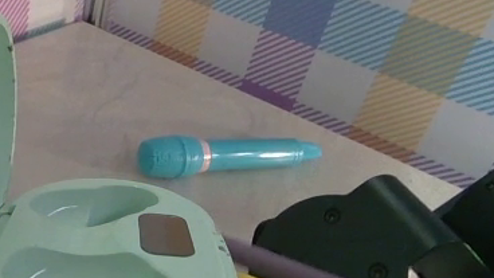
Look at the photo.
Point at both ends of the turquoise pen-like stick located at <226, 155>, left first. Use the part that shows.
<138, 158> and <321, 151>
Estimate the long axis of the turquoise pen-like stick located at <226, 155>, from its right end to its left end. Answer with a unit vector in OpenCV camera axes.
x=-0.74, y=0.02, z=-0.67
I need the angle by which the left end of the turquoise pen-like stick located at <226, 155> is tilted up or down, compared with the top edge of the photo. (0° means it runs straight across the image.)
down by 2 degrees
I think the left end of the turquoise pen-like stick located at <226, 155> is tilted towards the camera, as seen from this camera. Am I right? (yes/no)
yes
